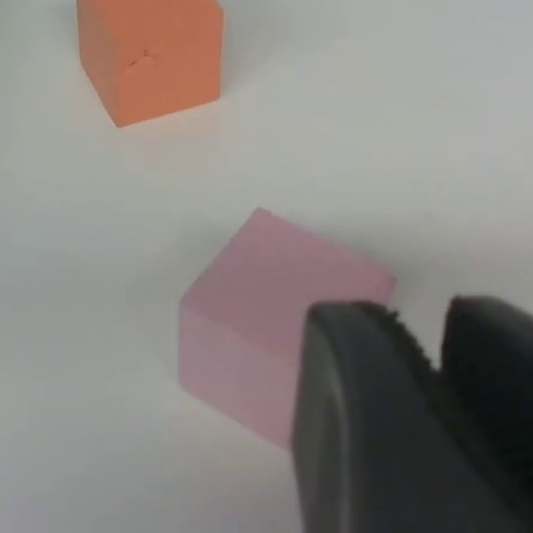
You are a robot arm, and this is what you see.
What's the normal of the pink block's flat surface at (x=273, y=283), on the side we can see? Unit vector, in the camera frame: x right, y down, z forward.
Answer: [0.05, -0.66, -0.75]
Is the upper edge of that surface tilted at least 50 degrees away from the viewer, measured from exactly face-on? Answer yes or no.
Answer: no
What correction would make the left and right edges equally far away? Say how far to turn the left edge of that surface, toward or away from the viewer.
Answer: turn it away from the viewer by 4 degrees
